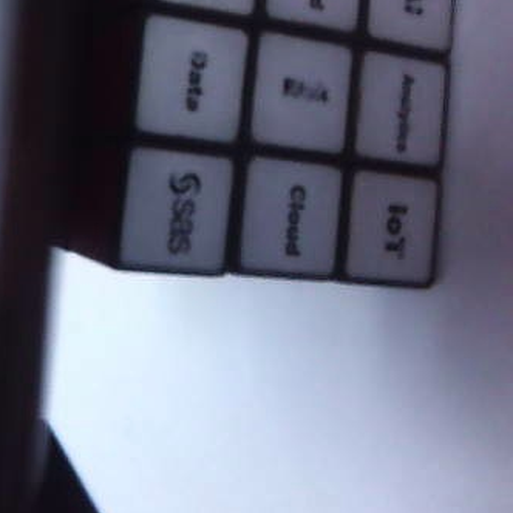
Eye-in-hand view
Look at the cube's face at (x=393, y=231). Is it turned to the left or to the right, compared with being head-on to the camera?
to the right
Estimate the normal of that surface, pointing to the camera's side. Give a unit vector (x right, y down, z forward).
(0.57, 0.14, -0.81)
